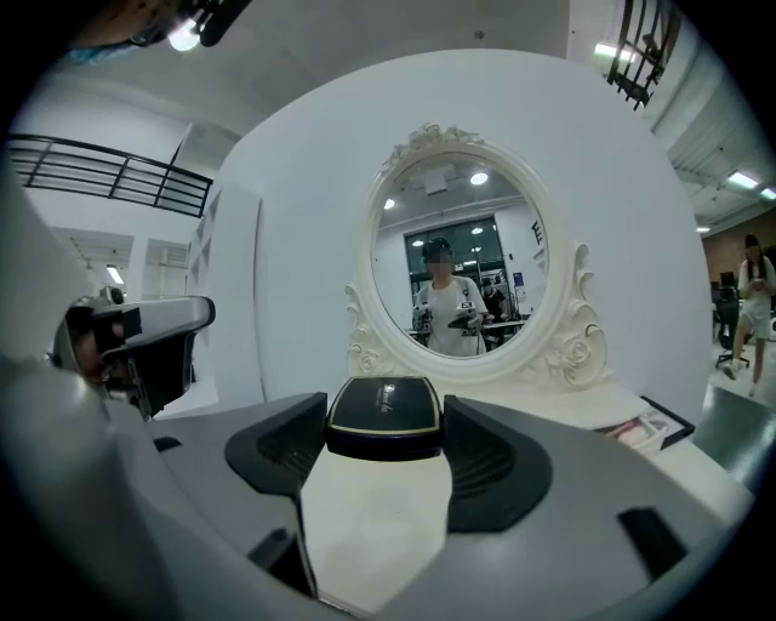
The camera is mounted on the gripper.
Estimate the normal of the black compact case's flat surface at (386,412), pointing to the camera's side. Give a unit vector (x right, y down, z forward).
x=-0.01, y=-0.93, z=-0.36
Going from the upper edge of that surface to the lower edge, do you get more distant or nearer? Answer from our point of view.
Nearer.
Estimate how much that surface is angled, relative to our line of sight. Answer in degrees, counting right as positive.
-2
